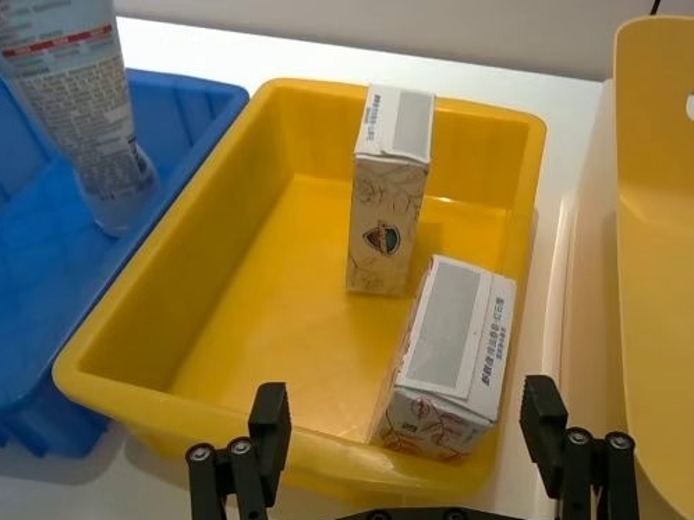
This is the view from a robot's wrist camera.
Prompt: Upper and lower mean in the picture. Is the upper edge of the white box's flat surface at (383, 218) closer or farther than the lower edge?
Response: Closer

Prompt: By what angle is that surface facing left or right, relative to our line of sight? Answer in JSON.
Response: {"direction": "left", "degrees": 14}

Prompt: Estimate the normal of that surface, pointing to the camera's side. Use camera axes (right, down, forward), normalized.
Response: x=-0.23, y=0.68, z=-0.69

